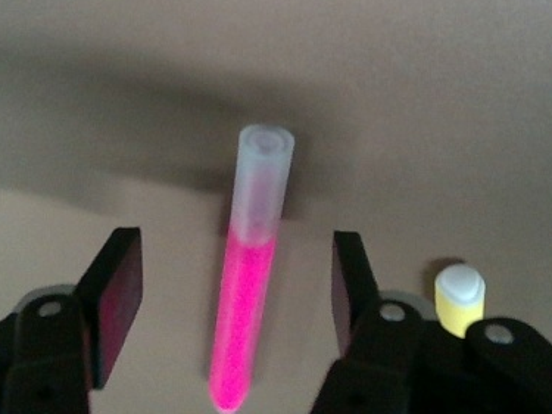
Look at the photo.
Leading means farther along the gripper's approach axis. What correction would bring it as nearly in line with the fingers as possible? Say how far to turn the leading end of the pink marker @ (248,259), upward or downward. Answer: Turn it 64° upward.
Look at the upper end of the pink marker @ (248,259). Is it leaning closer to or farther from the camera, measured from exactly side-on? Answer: Closer to the camera.
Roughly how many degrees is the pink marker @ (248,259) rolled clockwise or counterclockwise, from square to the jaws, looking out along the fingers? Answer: 9° clockwise.
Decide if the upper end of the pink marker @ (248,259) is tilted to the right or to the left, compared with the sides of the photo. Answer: To the right.
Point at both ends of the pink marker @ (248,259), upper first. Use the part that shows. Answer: (267,125) and (226,413)
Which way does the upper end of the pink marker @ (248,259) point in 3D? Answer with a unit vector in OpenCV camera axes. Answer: x=0.12, y=-0.71, z=-0.69
